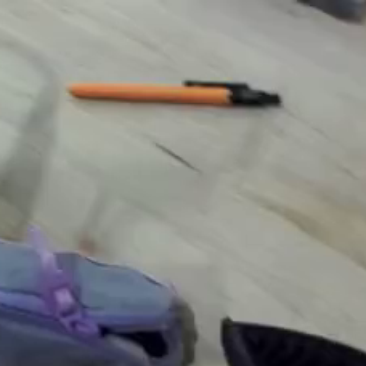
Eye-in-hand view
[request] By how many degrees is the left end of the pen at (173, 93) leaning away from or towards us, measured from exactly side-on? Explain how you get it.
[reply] Ends: left (69, 91); right (281, 95)
Axis, right to left (right, down, forward): [-0.99, -0.08, 0.14]
Result: 10 deg away from us.
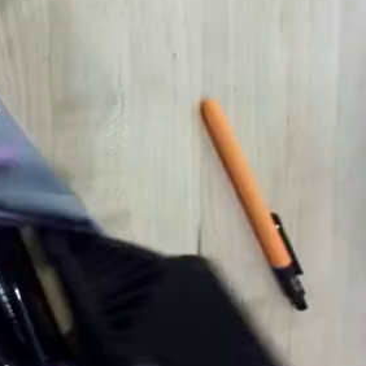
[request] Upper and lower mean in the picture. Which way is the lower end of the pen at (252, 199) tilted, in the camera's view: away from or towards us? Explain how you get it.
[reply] Ends: lower (306, 308); upper (203, 99)
Axis, upper to lower (right, down, forward): [0.40, 0.86, 0.30]
Result: Away from us.
